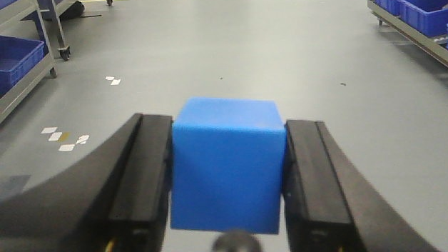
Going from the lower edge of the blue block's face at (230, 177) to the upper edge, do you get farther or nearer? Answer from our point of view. Nearer
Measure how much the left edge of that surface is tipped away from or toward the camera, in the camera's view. 1° away
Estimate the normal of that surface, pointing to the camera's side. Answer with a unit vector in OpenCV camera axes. (-0.04, 0.40, -0.92)
